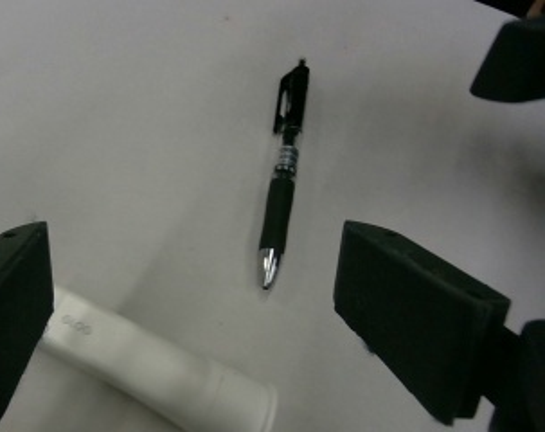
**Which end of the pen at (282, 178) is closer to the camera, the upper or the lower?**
lower

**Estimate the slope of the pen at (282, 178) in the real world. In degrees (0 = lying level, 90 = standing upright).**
1°

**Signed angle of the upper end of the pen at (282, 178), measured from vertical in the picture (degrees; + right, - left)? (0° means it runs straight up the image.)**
7

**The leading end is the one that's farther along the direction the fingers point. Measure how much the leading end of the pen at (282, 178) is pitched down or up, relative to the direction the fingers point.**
up by 39°

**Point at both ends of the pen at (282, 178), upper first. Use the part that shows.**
(297, 60) and (267, 289)

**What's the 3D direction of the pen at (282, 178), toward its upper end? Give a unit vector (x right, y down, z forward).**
x=0.11, y=-0.81, z=0.58

